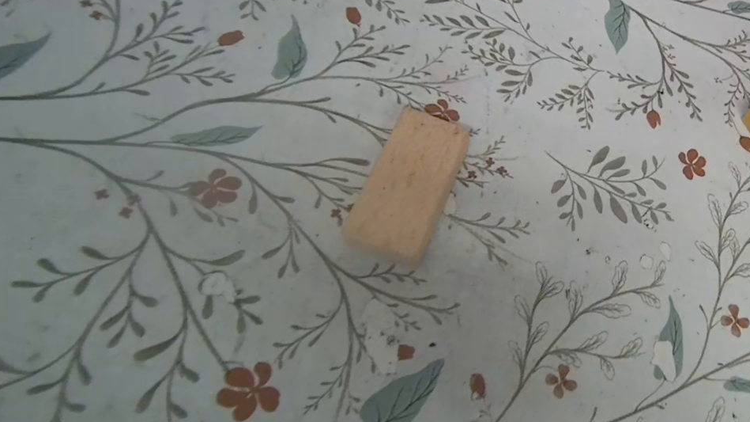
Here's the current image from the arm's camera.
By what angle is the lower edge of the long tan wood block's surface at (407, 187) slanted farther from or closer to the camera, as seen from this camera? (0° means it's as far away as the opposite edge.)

26° closer

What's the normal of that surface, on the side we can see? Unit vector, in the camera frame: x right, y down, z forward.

(-0.12, -0.40, -0.91)

